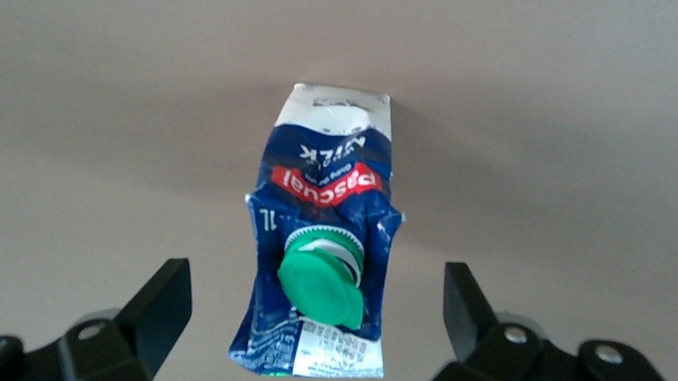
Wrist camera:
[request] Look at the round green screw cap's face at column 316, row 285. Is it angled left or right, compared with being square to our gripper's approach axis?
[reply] left
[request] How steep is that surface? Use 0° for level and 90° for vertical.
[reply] 16 degrees
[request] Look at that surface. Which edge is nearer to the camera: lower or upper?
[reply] upper
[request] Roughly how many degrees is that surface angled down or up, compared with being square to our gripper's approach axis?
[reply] 13 degrees down
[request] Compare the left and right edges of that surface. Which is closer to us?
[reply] right
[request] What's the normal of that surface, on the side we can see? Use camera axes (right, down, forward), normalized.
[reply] x=-0.33, y=0.46, z=-0.82
